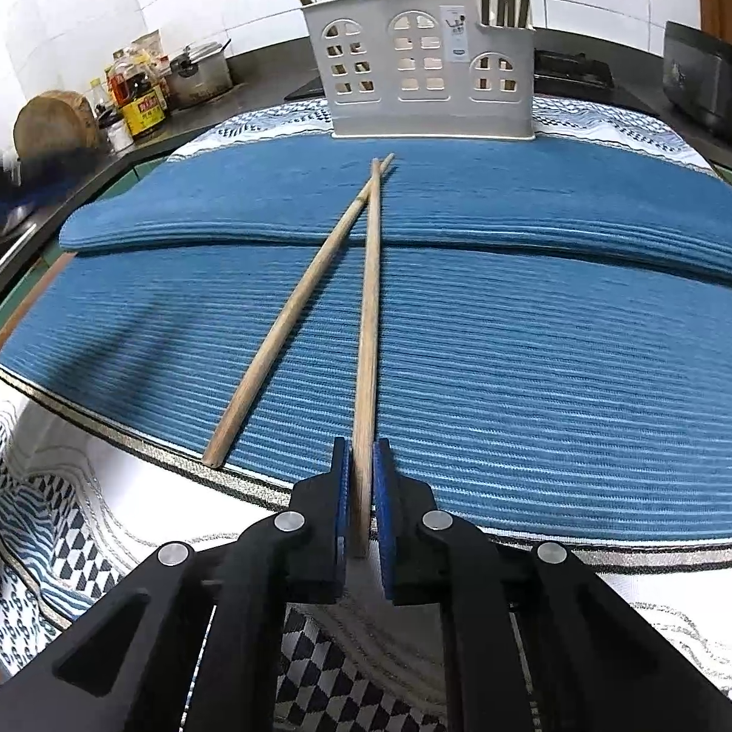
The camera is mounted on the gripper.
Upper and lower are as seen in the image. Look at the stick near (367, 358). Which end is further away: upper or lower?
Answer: upper
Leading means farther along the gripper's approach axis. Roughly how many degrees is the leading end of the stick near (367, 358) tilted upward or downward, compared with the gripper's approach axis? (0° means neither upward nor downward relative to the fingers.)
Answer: up by 40 degrees
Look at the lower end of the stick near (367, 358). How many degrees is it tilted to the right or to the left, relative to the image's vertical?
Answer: left by 3 degrees
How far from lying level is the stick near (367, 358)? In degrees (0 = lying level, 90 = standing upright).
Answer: 2 degrees
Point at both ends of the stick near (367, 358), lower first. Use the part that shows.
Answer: (356, 557) and (376, 159)
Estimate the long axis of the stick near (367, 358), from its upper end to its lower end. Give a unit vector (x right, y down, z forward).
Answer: (-0.04, 0.83, -0.56)
